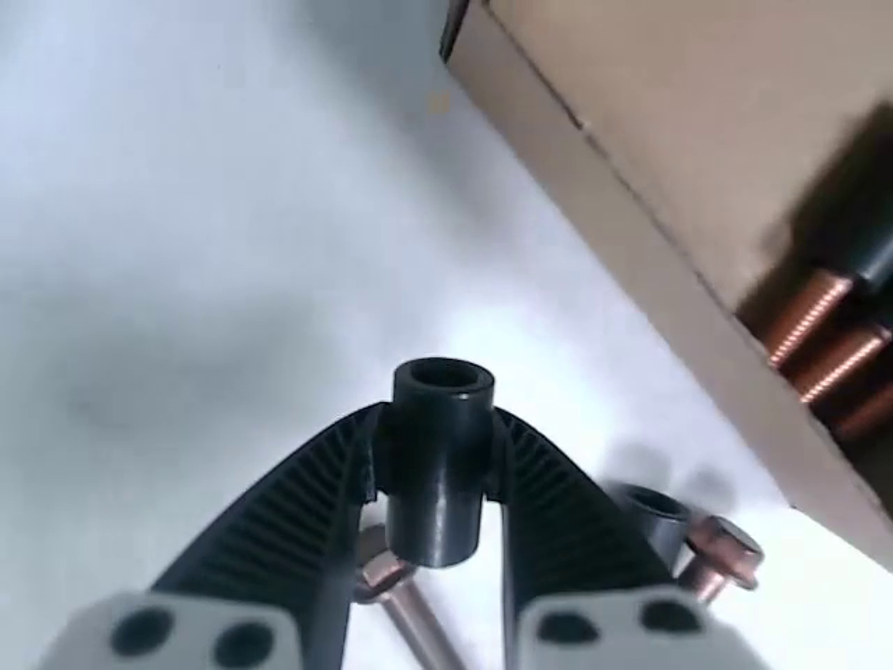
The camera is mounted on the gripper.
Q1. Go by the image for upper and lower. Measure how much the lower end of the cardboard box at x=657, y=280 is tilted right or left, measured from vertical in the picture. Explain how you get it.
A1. Ends: lower x=887, y=574; upper x=453, y=20
Result: Right by 38°.

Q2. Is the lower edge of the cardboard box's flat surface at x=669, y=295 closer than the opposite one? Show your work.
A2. Normal (right, down, forward): [-0.75, 0.66, 0.05]
Result: No.

